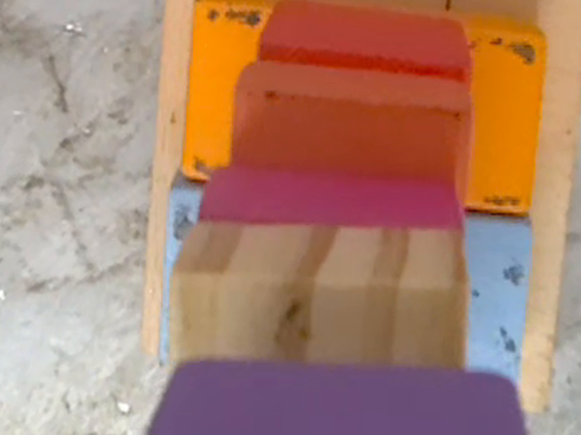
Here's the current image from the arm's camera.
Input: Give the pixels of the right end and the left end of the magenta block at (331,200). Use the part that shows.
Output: (463,207) and (200,192)
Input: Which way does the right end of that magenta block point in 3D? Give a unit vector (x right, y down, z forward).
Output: x=1.00, y=0.06, z=-0.06
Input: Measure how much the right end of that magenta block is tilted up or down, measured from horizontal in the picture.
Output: 3° down
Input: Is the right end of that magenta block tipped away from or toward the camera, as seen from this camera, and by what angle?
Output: 2° toward the camera
